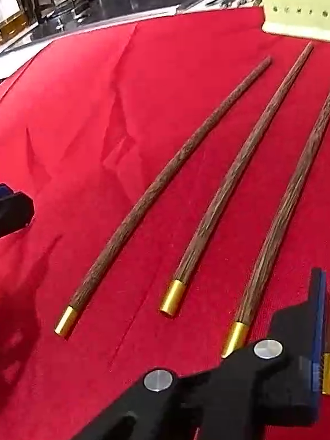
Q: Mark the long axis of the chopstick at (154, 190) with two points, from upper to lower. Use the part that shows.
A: (270, 58) and (59, 336)
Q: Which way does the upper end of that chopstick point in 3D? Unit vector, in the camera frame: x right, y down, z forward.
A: x=0.54, y=-0.75, z=0.38
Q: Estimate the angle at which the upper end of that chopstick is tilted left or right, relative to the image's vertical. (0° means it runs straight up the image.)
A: Right by 37°
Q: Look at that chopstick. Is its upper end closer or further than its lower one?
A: Further
